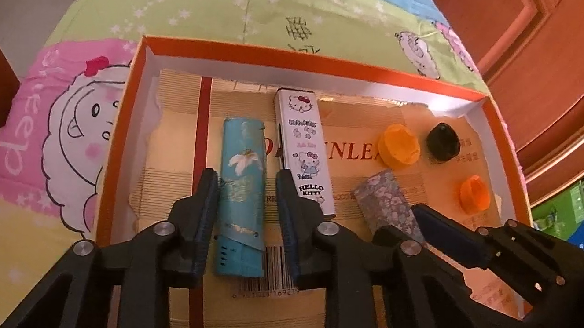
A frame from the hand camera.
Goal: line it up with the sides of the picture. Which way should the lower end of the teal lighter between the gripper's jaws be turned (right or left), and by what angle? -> Turn it right by 3°.
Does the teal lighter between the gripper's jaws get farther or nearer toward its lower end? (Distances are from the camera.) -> Nearer.
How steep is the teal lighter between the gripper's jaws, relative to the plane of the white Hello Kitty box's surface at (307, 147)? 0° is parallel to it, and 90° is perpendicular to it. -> 0°.
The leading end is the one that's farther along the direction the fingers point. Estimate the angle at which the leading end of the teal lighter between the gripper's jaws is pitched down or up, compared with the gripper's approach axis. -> Up by 39°.
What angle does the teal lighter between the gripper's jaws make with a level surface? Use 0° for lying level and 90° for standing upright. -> 0°.
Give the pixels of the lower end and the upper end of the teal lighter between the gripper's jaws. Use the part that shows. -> (237, 276) and (245, 118)
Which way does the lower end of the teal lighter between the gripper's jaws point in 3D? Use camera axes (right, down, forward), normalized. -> (0.04, 0.92, -0.39)
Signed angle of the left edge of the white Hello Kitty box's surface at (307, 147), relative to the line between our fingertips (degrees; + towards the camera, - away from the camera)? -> 11
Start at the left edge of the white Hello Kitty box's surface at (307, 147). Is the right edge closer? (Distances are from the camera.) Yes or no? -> No.
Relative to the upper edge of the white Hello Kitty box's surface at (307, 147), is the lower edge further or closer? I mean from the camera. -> Closer.
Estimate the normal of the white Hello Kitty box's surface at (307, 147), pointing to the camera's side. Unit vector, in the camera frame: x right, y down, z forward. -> (0.34, -0.38, -0.86)
